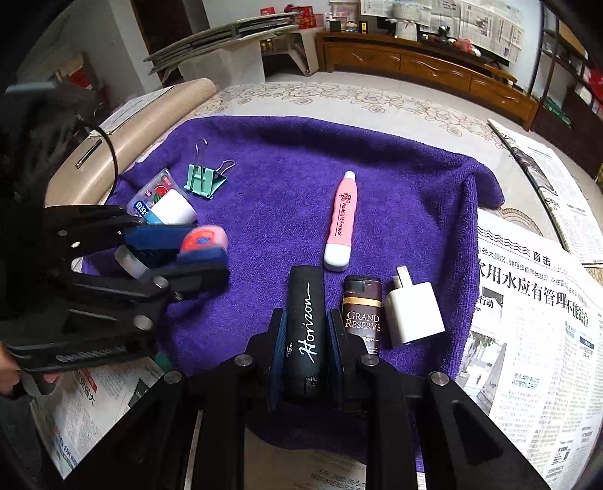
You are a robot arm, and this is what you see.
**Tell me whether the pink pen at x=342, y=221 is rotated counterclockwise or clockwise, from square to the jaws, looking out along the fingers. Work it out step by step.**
Ends: upper x=351, y=171; lower x=333, y=271
Axis, lower to upper (right, down, forward): x=0.23, y=-0.83, z=0.50
Fingers: x=0.02, y=-0.20, z=0.98
Result: Clockwise.

